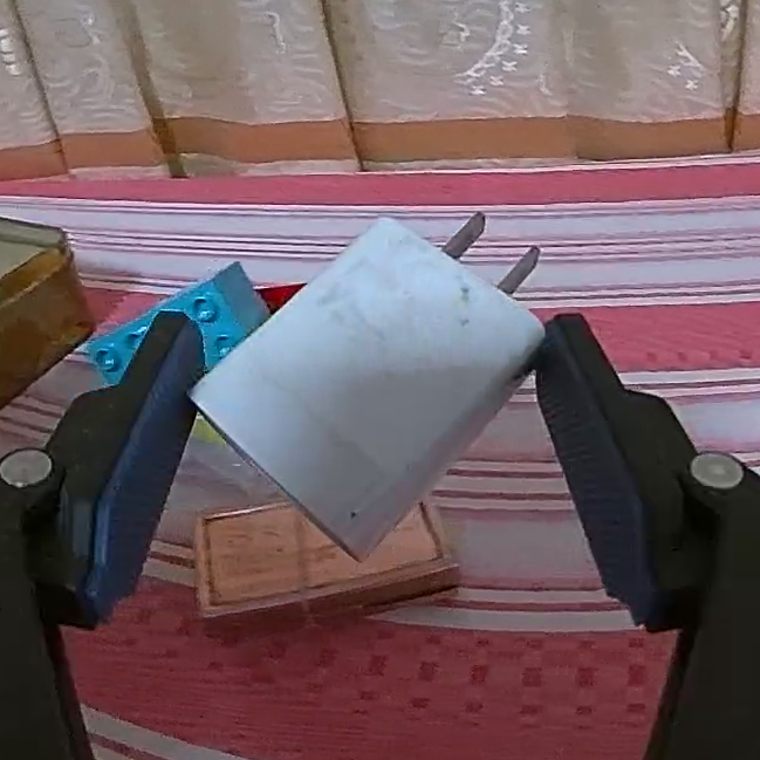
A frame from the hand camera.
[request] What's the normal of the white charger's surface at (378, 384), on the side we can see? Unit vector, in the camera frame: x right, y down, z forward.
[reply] (0.00, -0.31, -0.95)
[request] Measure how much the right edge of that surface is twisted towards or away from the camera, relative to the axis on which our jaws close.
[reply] Towards by 1 degree.
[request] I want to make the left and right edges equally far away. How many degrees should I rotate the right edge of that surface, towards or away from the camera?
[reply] 0 degrees.
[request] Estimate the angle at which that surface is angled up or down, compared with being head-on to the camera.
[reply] Up by 18 degrees.
